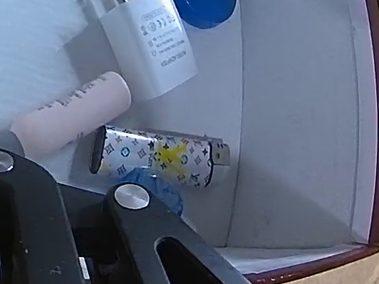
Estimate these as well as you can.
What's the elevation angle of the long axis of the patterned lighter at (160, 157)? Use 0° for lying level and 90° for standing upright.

0 degrees

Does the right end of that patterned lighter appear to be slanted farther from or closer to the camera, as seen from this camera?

farther from the camera

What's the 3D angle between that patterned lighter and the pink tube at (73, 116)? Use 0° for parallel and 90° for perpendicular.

41 degrees

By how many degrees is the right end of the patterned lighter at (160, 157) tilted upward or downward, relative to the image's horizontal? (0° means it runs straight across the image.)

10 degrees downward

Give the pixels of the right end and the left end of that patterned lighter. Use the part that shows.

(229, 167) and (92, 143)

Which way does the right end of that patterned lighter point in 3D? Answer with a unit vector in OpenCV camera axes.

(0.77, 0.18, 0.62)

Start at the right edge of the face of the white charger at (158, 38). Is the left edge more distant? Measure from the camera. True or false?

false

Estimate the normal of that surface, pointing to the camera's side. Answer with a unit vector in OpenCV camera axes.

(0.62, -0.06, -0.78)

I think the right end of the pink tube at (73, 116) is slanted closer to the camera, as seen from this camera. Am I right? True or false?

false

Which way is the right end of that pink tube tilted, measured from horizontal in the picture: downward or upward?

upward

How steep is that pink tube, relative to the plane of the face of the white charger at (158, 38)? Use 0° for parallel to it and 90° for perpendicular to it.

2 degrees

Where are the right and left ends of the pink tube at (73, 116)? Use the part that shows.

(126, 83) and (18, 146)

